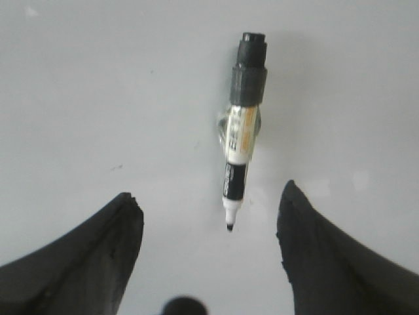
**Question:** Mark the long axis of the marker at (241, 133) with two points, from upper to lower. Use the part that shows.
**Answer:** (254, 33) and (228, 231)

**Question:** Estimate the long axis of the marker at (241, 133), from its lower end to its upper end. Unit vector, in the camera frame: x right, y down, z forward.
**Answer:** [0.08, -0.90, -0.43]

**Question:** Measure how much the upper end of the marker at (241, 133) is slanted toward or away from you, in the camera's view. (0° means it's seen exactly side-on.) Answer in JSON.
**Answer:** {"direction": "toward", "degrees": 23}

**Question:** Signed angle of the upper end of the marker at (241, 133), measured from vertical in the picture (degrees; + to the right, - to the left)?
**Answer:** 7

